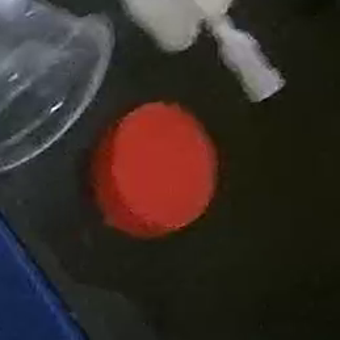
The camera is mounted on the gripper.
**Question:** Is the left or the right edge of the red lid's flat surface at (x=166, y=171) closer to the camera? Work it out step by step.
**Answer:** Normal (right, down, forward): x=0.55, y=-0.25, z=-0.79
Result: The left edge

